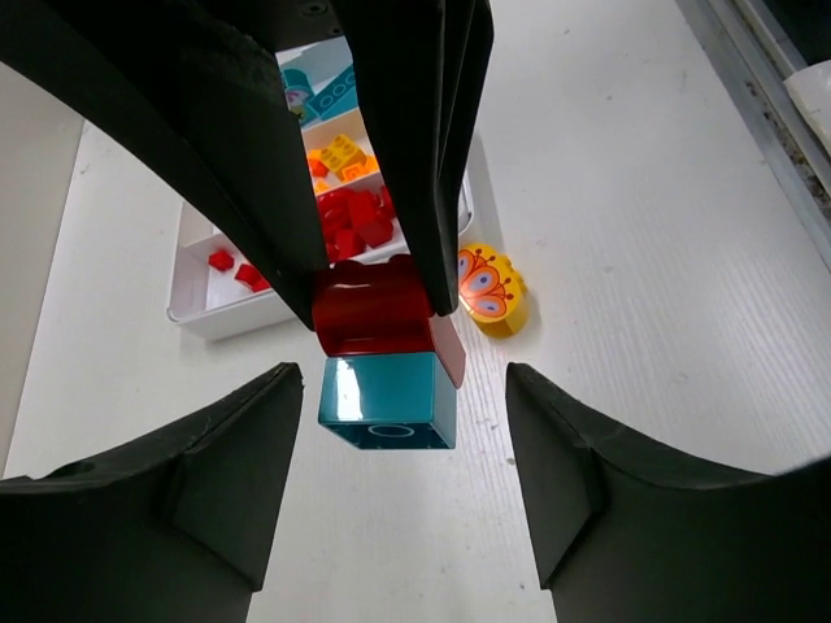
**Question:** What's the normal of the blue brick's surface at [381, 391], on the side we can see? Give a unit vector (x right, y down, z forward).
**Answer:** (-0.26, -0.37, -0.89)

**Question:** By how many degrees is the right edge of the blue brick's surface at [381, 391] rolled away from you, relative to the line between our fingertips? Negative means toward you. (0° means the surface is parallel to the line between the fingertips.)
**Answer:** -14

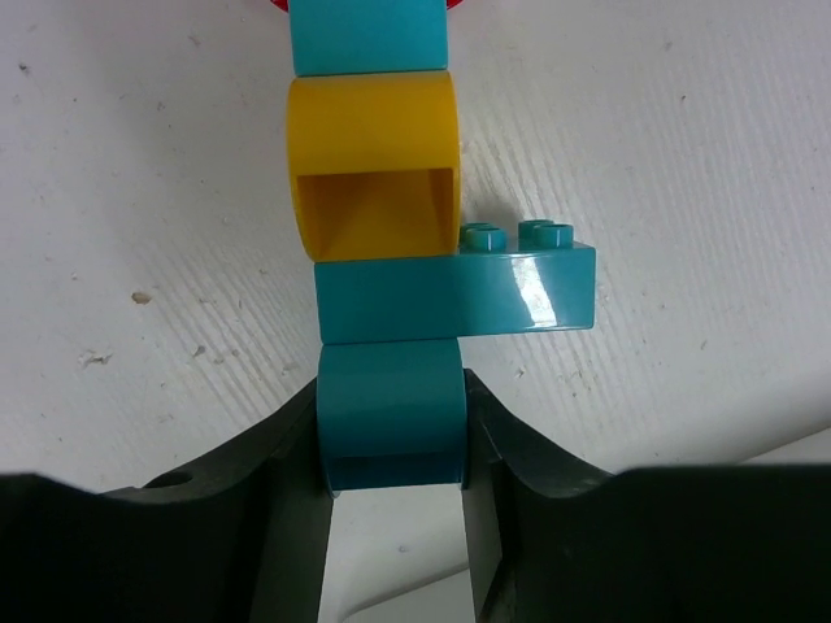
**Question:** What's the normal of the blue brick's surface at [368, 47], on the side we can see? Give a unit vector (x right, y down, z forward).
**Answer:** (0.06, 0.23, -0.97)

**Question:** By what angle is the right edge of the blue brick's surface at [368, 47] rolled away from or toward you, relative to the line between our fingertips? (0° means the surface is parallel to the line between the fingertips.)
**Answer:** Away by 4 degrees.

